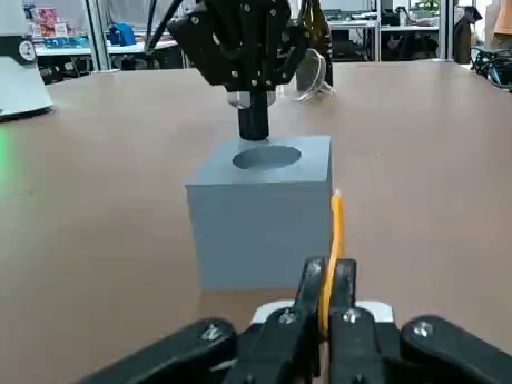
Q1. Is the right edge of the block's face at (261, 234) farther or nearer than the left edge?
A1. nearer

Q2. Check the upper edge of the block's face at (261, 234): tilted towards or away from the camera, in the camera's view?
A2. towards the camera

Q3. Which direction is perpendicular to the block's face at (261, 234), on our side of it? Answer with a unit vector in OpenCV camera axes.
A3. [-0.17, 0.46, -0.87]

